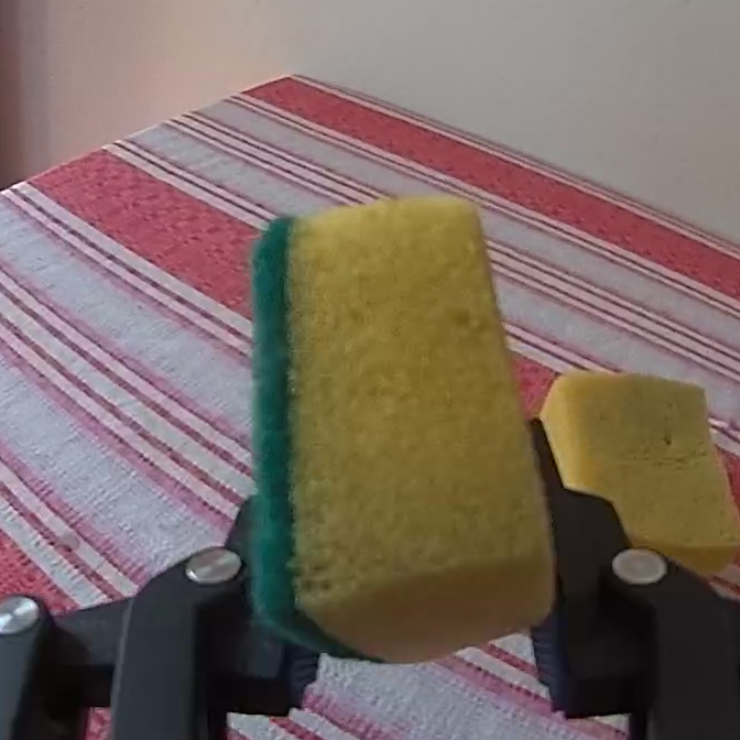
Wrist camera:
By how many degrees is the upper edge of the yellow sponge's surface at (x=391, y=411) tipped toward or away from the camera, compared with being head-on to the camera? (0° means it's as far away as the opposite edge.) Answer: away from the camera by 26 degrees
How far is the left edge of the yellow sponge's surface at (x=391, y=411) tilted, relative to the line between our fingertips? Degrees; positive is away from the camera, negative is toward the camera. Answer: 0
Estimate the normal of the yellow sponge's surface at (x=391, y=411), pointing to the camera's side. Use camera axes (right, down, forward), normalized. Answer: (-0.05, -0.49, -0.87)
